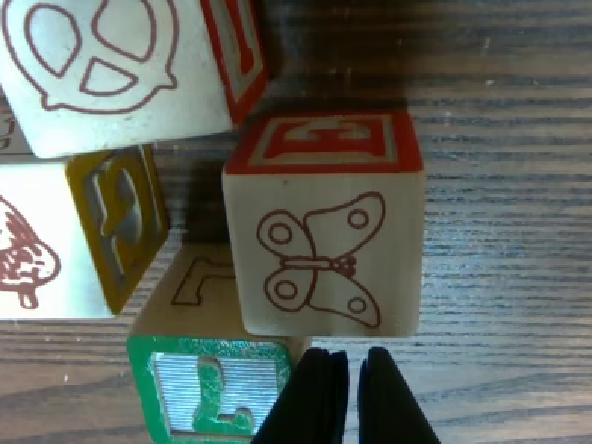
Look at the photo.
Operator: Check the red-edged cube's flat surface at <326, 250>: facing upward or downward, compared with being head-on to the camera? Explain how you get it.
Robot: Normal (right, down, forward): [-0.13, 0.47, -0.88]
Result: down
